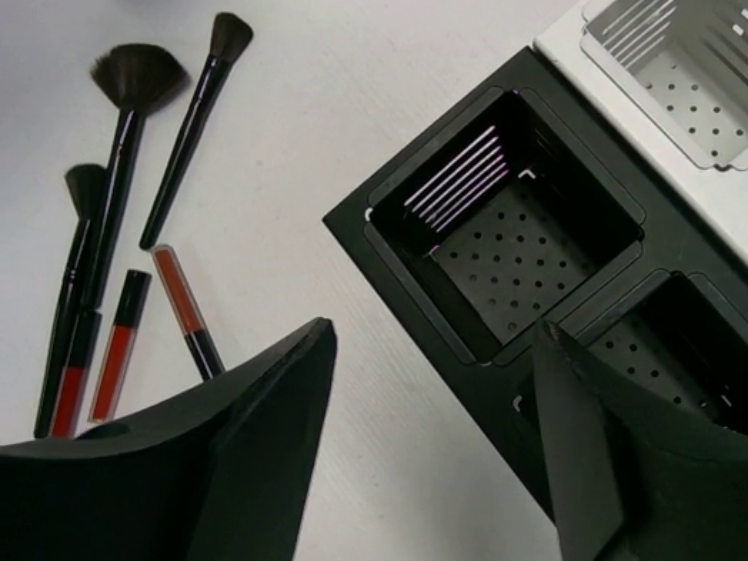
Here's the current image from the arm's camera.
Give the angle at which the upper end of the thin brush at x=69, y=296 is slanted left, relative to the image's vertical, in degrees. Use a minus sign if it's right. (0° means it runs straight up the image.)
-11

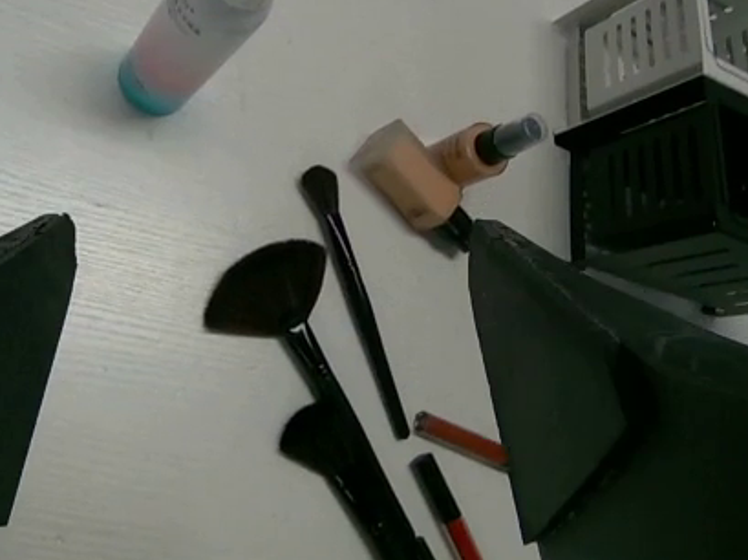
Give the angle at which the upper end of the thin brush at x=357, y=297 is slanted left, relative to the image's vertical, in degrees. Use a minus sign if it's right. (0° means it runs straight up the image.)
19

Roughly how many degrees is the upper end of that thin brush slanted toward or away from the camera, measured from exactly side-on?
Toward the camera by 4 deg

